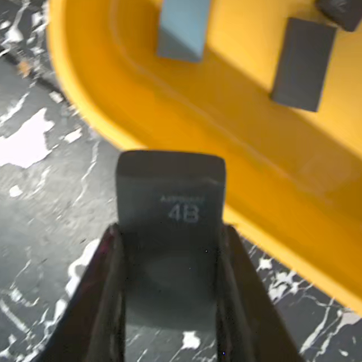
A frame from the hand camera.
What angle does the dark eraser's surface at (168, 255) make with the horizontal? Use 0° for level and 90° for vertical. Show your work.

Normal (right, down, forward): [-0.09, 0.61, -0.79]
Up: [0.04, 0.42, -0.91]
Result: 15°

